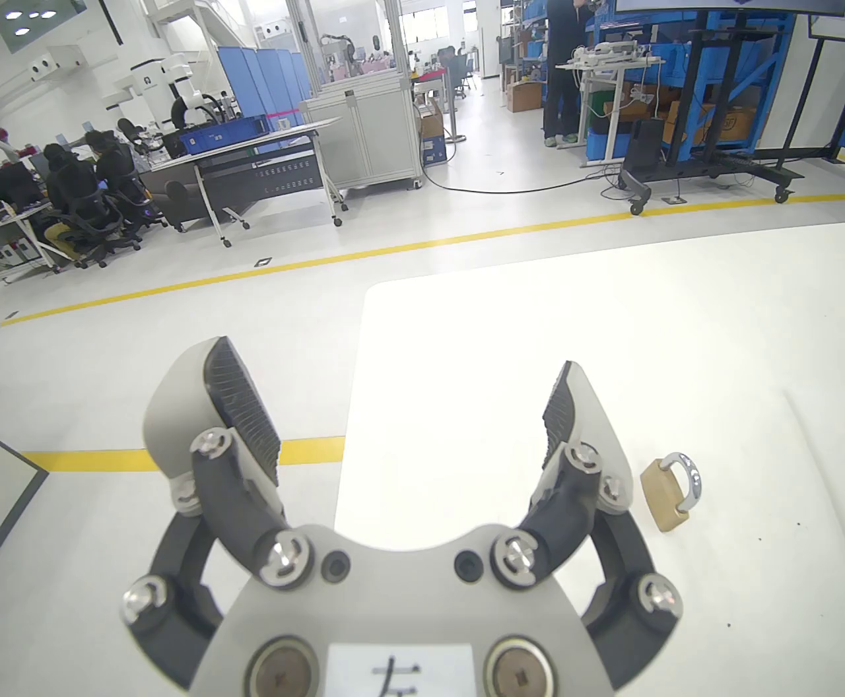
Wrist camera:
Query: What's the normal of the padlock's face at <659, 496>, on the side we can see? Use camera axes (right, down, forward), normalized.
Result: x=-1.00, y=-0.02, z=-0.03
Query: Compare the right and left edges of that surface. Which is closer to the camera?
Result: the right edge
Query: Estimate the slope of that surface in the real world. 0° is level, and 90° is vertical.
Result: 80°
